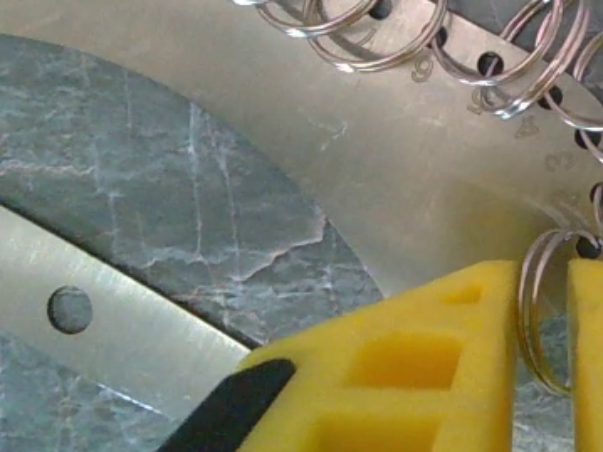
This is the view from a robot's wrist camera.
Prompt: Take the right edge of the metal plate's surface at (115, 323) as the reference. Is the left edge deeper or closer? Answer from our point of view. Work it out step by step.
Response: Normal (right, down, forward): x=-0.40, y=0.25, z=-0.88
Result: deeper

